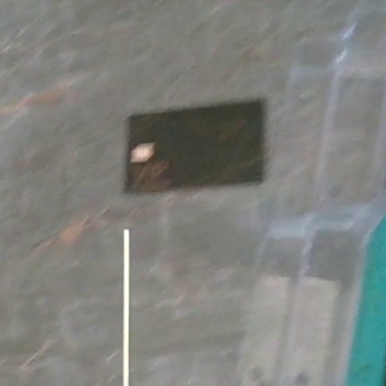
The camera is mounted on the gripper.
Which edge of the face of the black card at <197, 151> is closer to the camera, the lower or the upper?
lower
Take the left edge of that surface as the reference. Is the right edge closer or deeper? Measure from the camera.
closer
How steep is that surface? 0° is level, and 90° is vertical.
0 degrees
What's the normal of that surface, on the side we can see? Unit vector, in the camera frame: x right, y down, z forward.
x=-0.20, y=-0.37, z=-0.91
